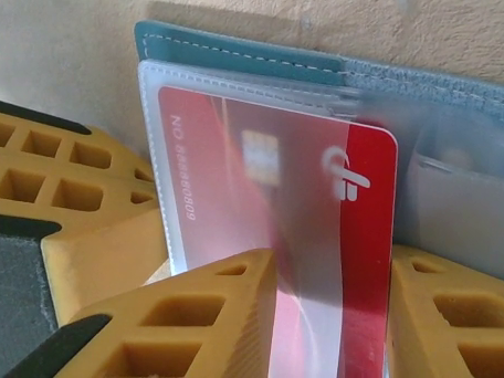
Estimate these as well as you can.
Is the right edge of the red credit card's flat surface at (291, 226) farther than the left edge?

no

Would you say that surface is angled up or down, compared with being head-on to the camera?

down

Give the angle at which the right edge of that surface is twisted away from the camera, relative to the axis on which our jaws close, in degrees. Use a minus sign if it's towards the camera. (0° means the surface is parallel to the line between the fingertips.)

-26

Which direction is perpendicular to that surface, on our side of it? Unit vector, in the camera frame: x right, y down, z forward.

(-0.58, 0.47, -0.67)

